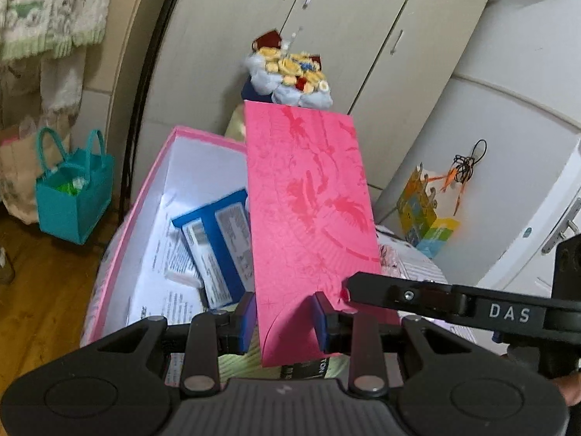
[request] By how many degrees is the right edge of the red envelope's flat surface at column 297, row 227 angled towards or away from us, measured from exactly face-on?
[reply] 20 degrees away from us
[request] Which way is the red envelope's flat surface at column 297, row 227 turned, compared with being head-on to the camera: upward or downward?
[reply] upward
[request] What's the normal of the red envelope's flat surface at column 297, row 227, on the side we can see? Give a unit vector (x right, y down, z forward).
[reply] (0.31, -0.33, -0.89)
